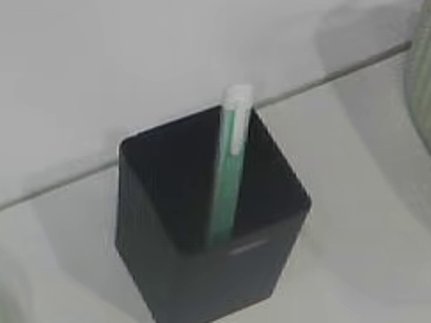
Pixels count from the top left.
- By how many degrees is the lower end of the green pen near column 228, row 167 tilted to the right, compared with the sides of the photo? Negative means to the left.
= -7
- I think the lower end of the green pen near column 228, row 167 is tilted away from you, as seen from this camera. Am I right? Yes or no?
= no
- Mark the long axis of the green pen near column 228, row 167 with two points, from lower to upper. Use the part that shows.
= column 218, row 247 and column 239, row 84
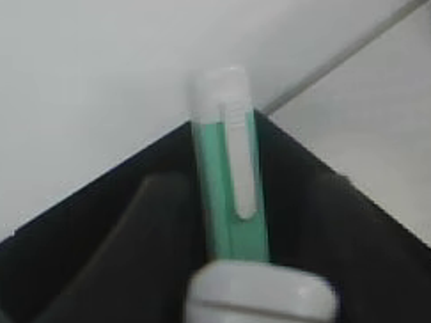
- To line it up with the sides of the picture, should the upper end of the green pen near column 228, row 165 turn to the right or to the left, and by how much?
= turn it 8 deg to the right
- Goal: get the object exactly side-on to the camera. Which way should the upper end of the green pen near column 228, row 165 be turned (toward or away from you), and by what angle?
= turn it 16 deg away from me
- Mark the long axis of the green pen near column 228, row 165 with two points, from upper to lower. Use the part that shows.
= column 215, row 69 and column 242, row 265
